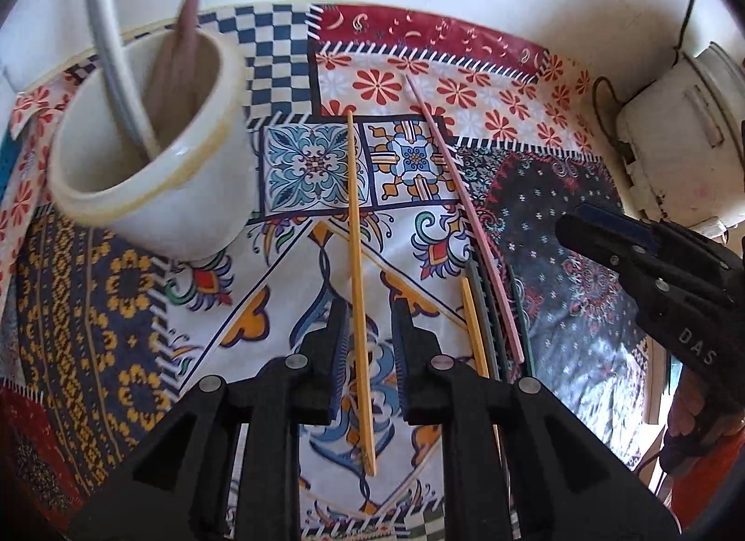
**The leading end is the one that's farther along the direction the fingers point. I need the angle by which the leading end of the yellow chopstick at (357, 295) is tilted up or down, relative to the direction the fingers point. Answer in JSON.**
{"direction": "up", "degrees": 58}

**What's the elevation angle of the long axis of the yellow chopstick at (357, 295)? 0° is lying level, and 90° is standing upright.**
1 degree

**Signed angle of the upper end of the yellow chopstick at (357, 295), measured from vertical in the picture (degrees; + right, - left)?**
-3

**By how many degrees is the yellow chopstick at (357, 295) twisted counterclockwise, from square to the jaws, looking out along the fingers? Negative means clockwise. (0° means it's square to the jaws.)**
4

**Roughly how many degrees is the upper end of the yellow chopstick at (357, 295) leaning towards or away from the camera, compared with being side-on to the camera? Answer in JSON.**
{"direction": "away", "degrees": 7}

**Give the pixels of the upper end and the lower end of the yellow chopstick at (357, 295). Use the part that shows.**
(350, 111) and (370, 475)

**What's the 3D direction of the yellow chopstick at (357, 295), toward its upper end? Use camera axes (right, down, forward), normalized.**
x=-0.06, y=-0.98, z=0.16

